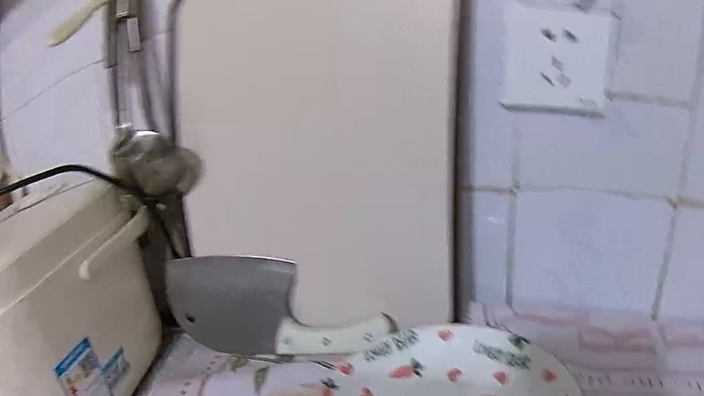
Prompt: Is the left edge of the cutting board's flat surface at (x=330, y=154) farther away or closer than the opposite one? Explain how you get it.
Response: Normal (right, down, forward): (-0.32, 0.20, -0.93)
Result: Farther away

